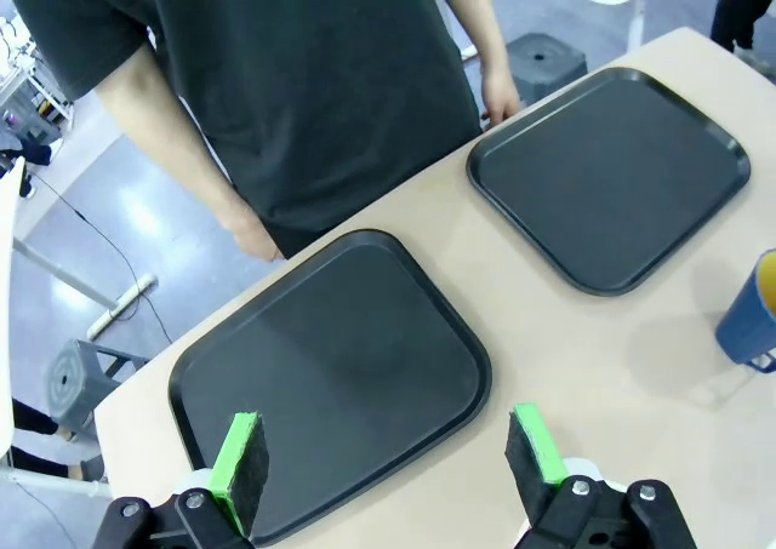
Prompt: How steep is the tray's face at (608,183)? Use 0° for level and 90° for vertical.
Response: 1°

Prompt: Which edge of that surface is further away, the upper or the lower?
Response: the upper edge

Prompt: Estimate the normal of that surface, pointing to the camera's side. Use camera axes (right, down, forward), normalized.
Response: x=-0.27, y=-0.46, z=-0.84

